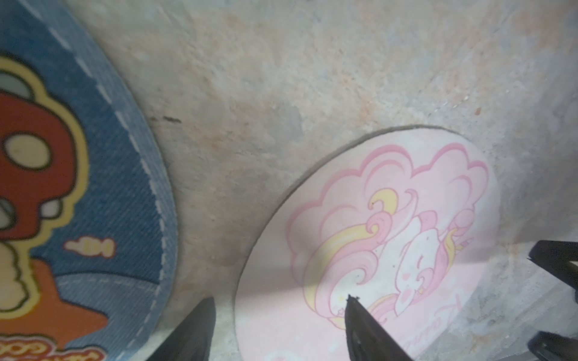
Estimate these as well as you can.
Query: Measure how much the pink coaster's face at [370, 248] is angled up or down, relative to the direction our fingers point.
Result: Up by 6°.
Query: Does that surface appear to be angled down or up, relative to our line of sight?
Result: Down.
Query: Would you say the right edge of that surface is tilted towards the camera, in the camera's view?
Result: No.
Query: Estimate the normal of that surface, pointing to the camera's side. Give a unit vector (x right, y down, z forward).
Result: (0.29, 0.32, -0.90)
